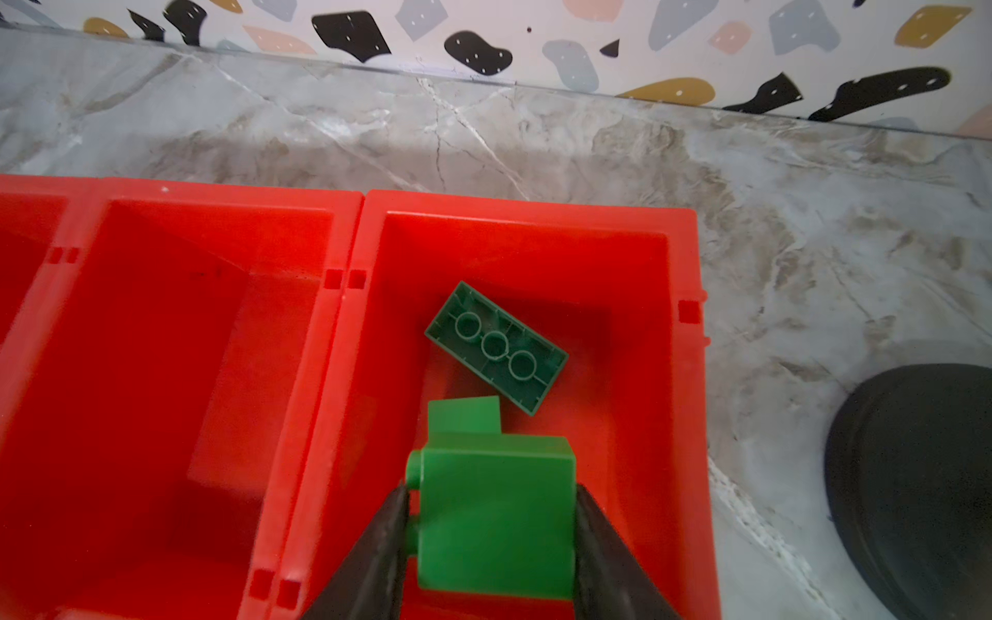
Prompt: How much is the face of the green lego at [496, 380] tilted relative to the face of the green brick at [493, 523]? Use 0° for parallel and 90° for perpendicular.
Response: 13 degrees

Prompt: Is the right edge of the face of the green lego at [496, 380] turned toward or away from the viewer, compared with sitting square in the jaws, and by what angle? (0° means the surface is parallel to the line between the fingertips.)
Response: 6 degrees toward the viewer

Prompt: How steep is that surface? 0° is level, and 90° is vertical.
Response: 1 degree

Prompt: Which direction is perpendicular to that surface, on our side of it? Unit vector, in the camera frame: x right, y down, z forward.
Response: (-0.07, -0.26, -0.96)

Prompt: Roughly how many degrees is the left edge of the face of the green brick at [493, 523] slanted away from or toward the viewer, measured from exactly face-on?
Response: 4 degrees away from the viewer

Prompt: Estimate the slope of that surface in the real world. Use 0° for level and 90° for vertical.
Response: 14 degrees

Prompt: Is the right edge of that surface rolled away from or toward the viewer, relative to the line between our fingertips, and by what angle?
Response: 5 degrees toward the viewer

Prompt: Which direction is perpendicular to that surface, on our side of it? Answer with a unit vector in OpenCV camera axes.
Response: (-0.05, -0.03, -1.00)

